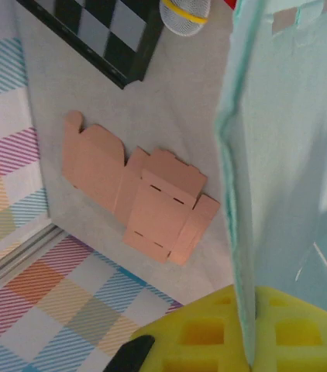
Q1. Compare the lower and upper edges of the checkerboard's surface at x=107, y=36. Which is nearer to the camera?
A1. the upper edge

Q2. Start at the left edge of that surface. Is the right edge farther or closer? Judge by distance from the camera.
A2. closer

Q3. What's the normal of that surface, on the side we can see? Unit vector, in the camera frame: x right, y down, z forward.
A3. x=-0.56, y=0.54, z=-0.63

